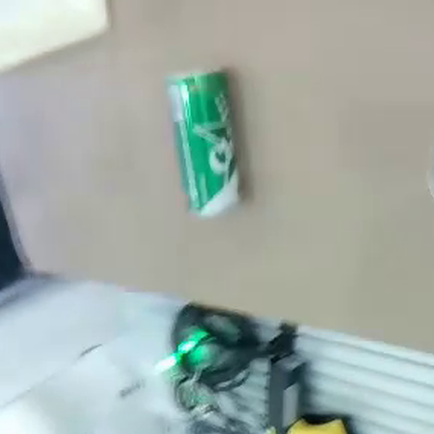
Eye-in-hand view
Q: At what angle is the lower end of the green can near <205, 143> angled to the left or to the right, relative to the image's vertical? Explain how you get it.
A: Ends: lower <212, 214>; upper <200, 71>
Result: 5° right
